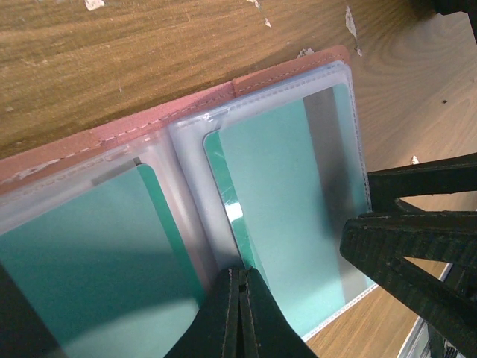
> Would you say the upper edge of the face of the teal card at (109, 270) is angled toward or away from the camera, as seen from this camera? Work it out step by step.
Normal (right, down, forward): x=0.63, y=0.09, z=-0.77
Result: Toward.
